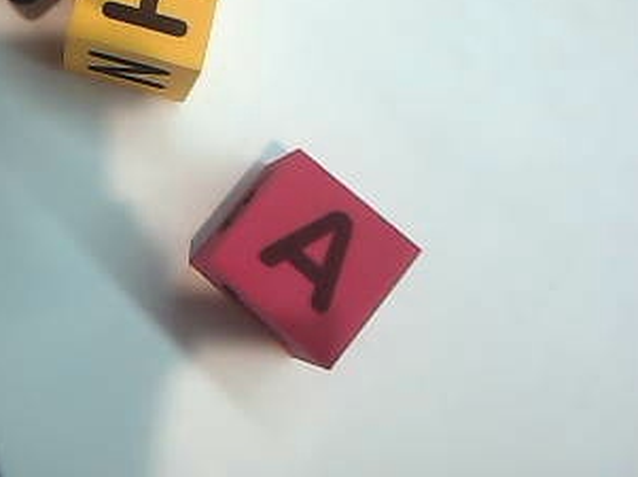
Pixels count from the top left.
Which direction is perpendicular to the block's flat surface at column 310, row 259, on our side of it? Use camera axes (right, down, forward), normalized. x=0.25, y=-0.03, z=-0.97
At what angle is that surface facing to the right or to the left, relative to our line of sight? 14 deg right
